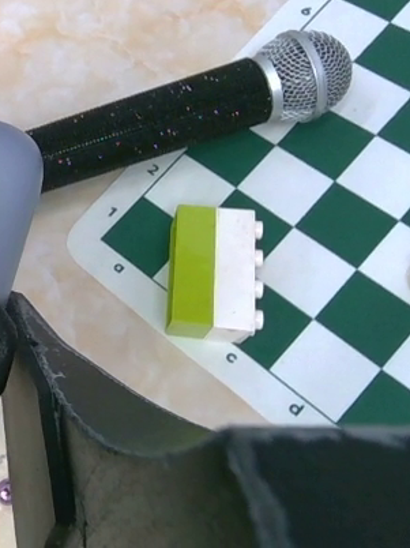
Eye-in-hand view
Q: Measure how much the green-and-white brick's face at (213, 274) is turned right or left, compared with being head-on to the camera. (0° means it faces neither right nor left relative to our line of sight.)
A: 11 deg right.
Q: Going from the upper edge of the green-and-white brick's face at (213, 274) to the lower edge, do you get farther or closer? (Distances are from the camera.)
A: Closer.
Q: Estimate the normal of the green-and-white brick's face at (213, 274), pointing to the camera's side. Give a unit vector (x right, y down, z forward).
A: (0.16, -0.29, -0.94)
